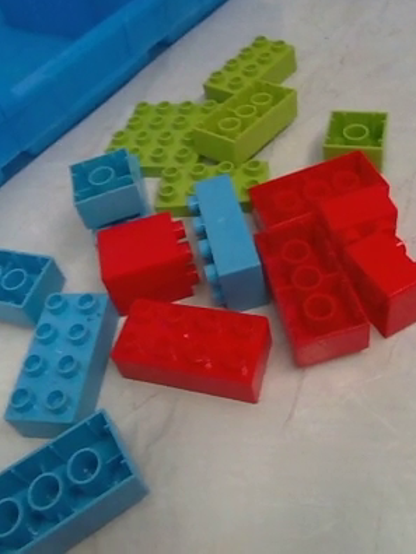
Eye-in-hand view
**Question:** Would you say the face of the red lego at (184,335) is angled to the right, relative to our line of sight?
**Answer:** No

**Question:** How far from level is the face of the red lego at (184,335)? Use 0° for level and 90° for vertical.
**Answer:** 1 degree

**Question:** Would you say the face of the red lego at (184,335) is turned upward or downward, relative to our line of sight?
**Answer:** Upward

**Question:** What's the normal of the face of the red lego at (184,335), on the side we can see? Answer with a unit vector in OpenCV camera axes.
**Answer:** x=-0.19, y=-0.59, z=-0.79

